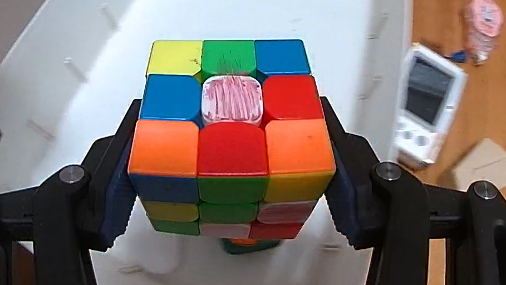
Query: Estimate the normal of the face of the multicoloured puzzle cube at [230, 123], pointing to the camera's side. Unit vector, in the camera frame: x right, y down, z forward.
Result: (0.05, -0.49, -0.87)
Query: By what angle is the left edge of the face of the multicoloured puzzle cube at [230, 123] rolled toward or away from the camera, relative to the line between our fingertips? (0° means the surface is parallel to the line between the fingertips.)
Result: 0°
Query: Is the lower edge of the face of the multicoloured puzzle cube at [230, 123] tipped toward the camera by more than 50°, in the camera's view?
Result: nope
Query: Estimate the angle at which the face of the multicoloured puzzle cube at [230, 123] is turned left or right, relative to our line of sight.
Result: 0°
